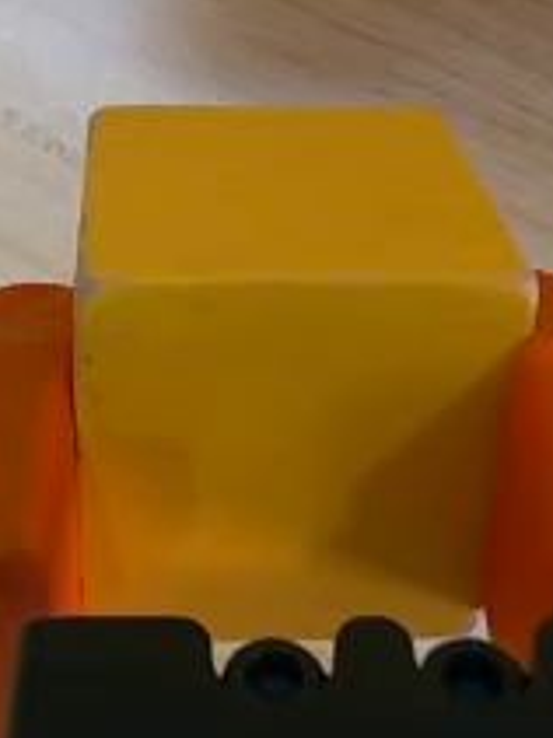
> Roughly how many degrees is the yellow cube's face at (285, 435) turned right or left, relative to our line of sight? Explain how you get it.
Normal (right, down, forward): [0.09, 0.56, -0.82]
Result: 7° right
